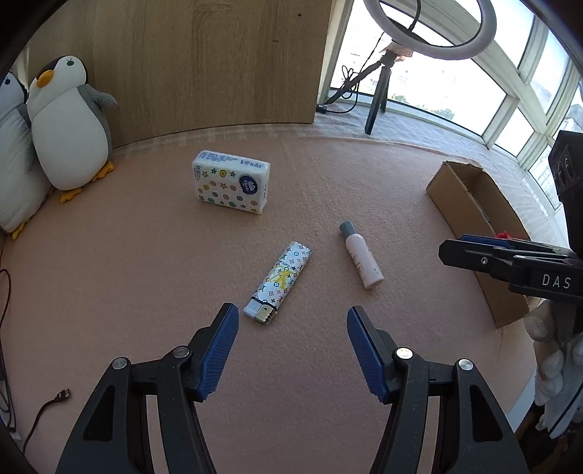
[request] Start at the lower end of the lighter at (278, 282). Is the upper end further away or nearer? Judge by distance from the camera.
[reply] further away
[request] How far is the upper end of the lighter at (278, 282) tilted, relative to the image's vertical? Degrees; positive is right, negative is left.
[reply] 33
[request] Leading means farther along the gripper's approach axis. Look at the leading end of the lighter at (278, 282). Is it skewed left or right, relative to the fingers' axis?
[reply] right
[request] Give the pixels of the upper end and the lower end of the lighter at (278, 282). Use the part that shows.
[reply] (302, 244) and (253, 320)
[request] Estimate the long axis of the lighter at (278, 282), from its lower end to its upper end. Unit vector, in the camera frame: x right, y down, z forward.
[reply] [0.48, -0.69, 0.54]
